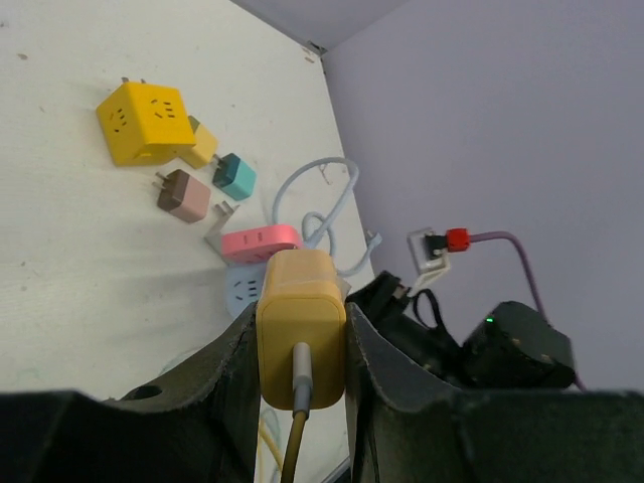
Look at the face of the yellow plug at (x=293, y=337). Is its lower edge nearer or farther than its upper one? farther
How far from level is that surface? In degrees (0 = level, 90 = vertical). 59°
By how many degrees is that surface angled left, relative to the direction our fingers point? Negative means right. -2
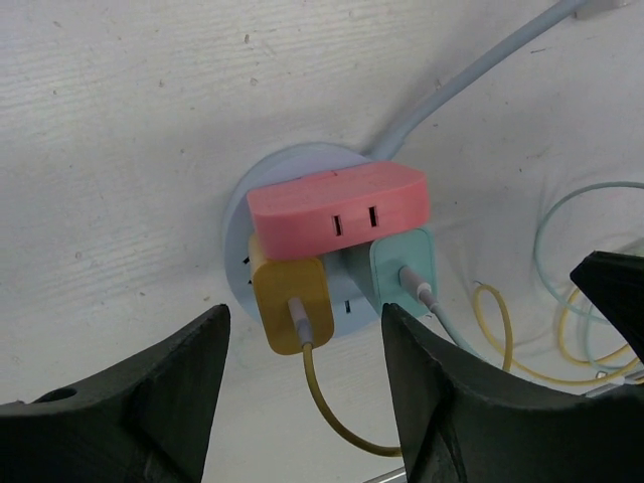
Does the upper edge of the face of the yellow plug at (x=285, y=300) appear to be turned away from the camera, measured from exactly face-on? no
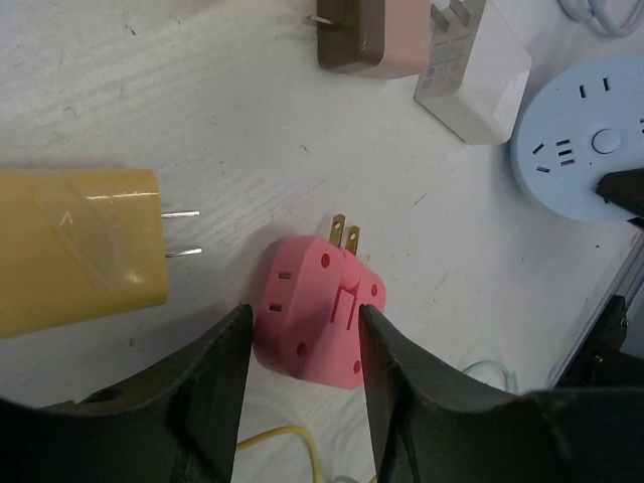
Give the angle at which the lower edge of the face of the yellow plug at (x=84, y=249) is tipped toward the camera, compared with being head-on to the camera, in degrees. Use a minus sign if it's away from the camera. -7
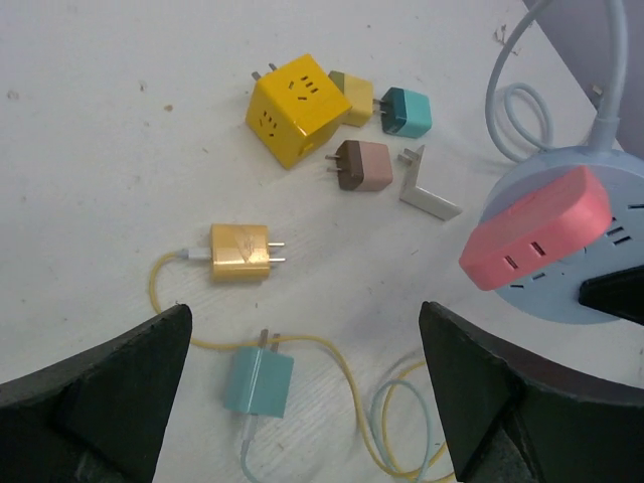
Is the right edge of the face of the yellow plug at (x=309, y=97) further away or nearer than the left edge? further away
